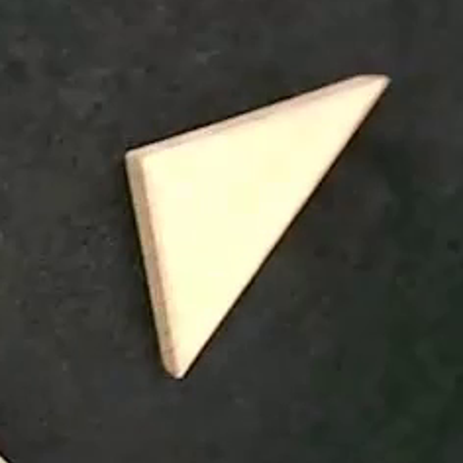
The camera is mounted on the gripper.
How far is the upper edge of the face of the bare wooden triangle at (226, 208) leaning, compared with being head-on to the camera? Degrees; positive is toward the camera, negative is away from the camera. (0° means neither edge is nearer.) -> 8
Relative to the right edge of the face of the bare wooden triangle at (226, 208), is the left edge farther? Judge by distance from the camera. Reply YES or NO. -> NO
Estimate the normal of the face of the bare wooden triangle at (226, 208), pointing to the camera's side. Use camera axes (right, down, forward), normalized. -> (0.42, 0.14, -0.90)
